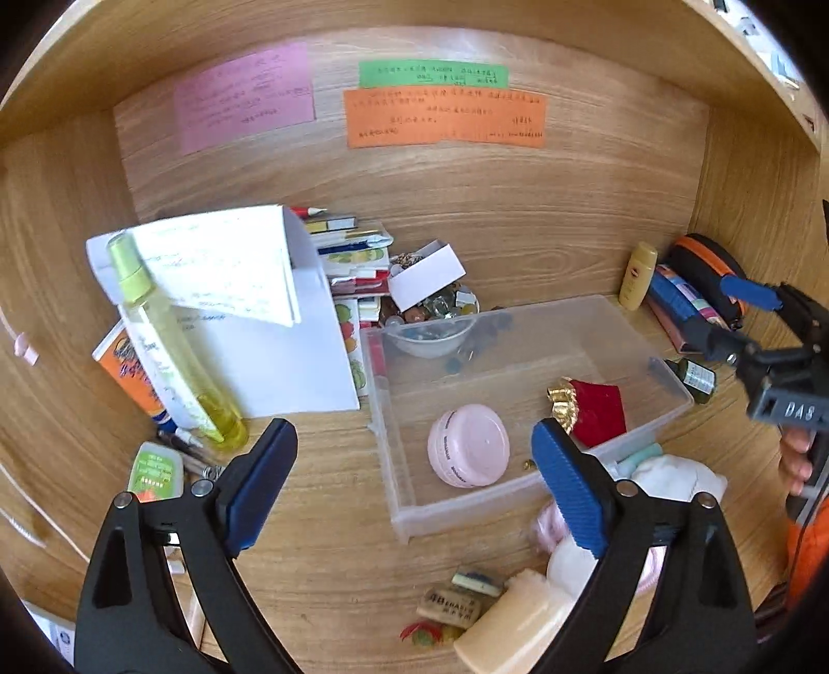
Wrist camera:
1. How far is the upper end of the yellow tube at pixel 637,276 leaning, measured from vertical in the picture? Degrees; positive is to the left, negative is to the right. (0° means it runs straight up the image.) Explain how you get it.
Ends: upper 648,244; lower 625,309
Result: -19
